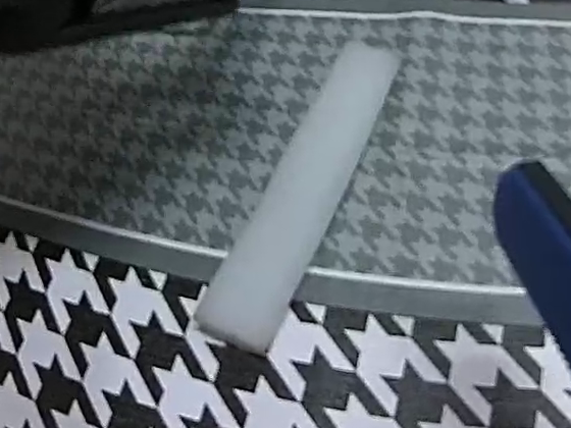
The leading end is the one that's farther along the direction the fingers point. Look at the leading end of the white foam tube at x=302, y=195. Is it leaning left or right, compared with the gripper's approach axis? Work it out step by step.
Ends: upper x=374, y=44; lower x=224, y=341
Axis, lower to upper (right, down, forward): (0.42, -0.84, 0.36)
Fingers: (-0.08, -0.59, 0.81)
Result: Right
